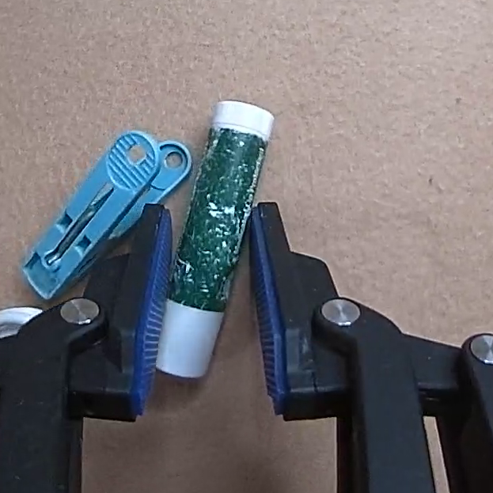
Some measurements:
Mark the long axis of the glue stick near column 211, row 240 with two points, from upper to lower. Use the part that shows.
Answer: column 244, row 102 and column 177, row 376
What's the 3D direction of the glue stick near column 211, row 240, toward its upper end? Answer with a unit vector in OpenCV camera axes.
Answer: x=0.23, y=-0.97, z=-0.01
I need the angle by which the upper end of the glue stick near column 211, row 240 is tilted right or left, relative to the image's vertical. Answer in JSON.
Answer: {"direction": "right", "degrees": 14}
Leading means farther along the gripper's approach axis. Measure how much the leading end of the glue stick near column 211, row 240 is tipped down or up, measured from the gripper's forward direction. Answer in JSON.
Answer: {"direction": "up", "degrees": 59}
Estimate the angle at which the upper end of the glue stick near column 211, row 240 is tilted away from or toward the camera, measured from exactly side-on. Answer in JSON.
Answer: {"direction": "toward", "degrees": 1}
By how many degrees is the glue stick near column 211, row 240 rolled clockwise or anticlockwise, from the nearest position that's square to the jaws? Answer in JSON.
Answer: {"direction": "clockwise", "degrees": 16}
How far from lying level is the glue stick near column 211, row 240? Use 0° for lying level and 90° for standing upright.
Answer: 0 degrees
